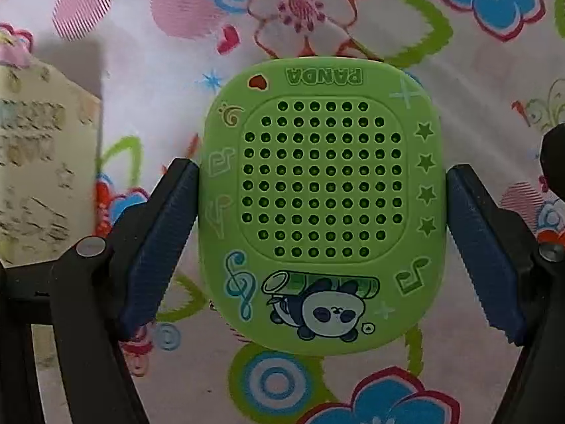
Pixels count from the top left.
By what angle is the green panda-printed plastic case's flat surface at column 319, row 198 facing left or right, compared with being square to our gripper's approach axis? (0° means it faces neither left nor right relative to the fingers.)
left by 1 degree
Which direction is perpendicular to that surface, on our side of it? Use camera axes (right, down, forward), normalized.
[-0.09, 0.02, -1.00]
